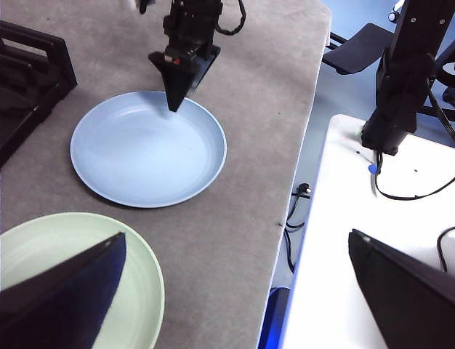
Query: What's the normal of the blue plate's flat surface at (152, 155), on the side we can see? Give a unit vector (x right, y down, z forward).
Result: (0.13, -0.57, -0.81)
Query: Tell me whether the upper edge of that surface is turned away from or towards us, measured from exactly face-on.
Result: away
